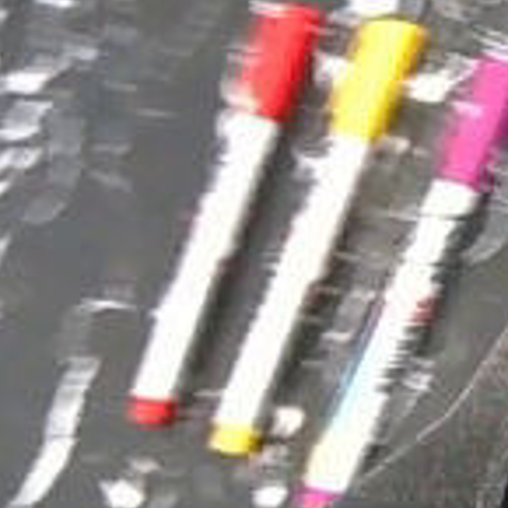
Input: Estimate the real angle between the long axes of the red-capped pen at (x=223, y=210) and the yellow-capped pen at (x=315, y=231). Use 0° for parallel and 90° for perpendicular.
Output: 2 degrees
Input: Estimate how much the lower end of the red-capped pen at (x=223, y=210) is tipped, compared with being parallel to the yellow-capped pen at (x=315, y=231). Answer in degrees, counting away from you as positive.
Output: -1
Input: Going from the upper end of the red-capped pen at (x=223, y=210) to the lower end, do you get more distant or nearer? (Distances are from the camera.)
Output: nearer
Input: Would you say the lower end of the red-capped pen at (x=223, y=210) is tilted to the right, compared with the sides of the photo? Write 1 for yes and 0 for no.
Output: 0
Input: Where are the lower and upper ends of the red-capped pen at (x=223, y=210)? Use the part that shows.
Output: (x=141, y=423) and (x=302, y=5)
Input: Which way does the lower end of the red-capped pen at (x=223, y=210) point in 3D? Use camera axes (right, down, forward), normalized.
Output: (-0.33, 0.93, -0.17)
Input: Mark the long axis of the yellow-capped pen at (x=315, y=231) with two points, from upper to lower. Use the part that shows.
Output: (x=401, y=18) and (x=226, y=453)
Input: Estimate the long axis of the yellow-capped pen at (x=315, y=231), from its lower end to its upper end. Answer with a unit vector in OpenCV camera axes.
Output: (0.36, -0.92, 0.16)
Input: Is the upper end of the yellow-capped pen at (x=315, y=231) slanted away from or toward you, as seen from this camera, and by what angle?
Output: 11 degrees away
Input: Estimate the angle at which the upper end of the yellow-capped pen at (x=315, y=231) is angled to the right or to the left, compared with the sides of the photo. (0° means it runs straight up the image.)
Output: 22 degrees right
